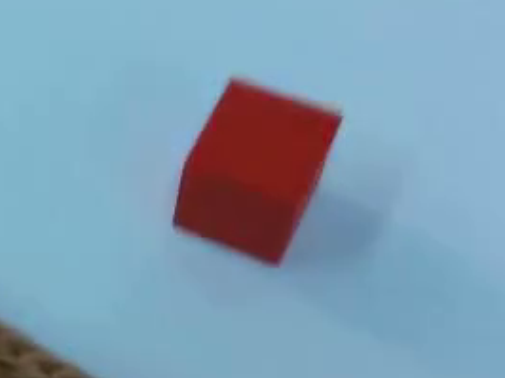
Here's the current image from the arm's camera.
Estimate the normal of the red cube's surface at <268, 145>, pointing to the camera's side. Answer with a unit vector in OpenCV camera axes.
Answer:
x=0.16, y=-0.53, z=-0.83
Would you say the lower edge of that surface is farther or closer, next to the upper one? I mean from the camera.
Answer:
closer
